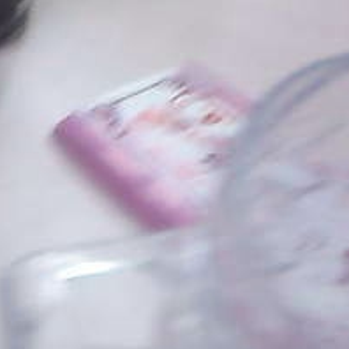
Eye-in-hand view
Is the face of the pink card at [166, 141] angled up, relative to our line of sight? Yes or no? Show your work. Normal (right, down, forward): [0.26, -0.72, -0.64]
Result: yes
